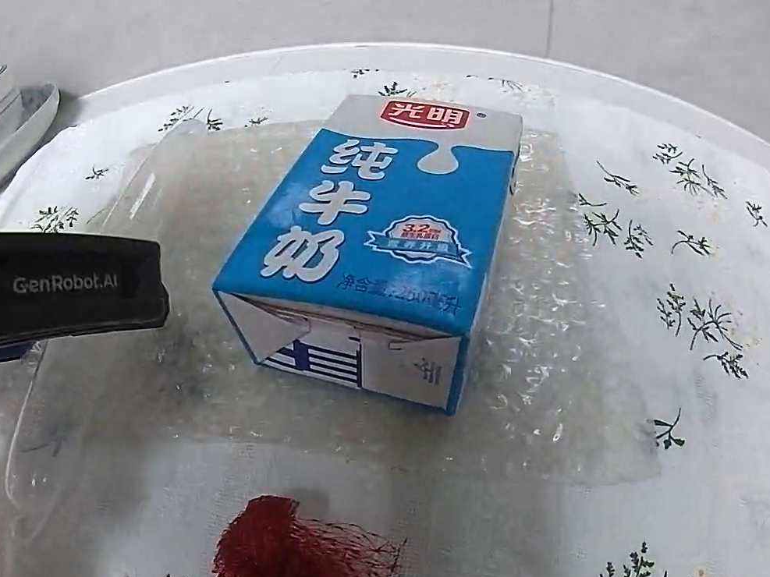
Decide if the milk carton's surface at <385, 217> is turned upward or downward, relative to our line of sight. Up.
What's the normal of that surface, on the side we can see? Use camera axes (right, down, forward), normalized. (-0.08, -0.67, -0.74)
